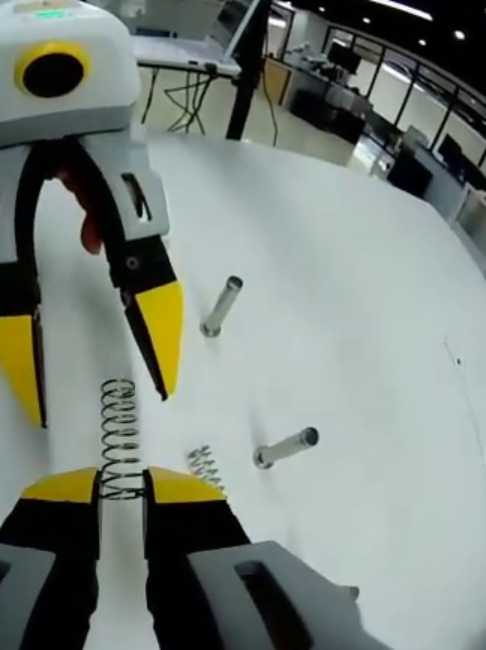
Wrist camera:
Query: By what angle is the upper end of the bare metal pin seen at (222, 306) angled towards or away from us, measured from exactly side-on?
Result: 49 degrees towards us
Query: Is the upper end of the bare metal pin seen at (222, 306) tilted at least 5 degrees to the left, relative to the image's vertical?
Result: nope
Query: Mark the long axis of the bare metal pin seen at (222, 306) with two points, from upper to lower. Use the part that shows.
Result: (238, 277) and (206, 336)
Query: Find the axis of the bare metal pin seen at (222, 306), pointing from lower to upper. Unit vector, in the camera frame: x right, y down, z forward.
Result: x=0.38, y=-0.53, z=-0.76
